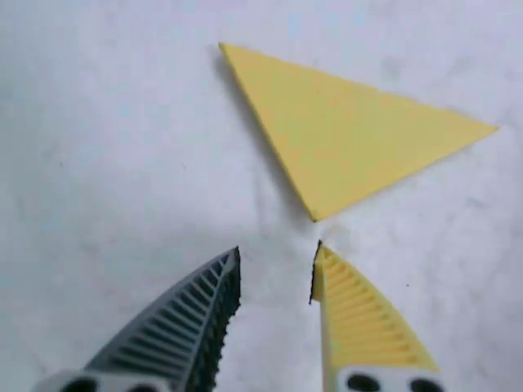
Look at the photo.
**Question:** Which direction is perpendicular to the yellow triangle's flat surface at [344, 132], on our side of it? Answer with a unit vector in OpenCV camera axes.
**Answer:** (-0.02, 0.06, -1.00)

